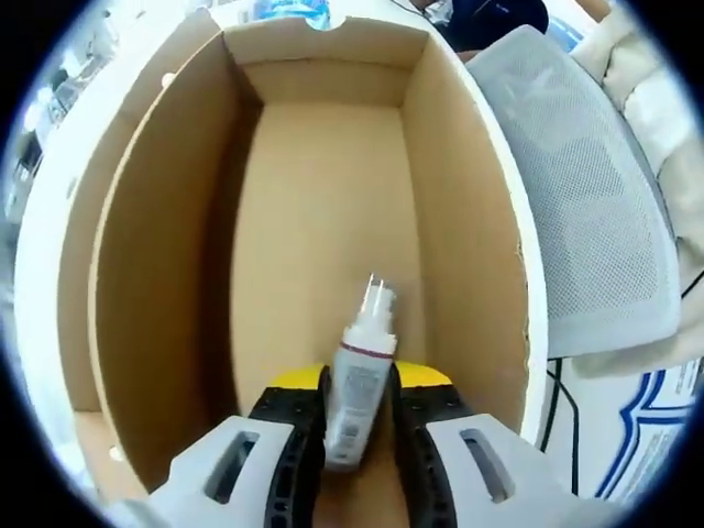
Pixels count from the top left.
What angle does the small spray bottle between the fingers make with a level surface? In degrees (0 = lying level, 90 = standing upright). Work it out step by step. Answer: Ends: upper (x=382, y=277); lower (x=335, y=472)
Axis, lower to upper (right, down, forward): (0.24, -0.89, 0.38)
Up: (0.13, -0.20, -0.97)
Result: 9 degrees
